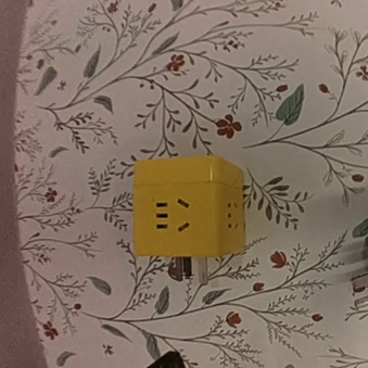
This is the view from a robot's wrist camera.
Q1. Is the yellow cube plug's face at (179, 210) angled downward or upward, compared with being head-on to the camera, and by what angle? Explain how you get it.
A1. Normal (right, down, forward): x=-0.41, y=-0.11, z=-0.91
Result: upward by 3 deg

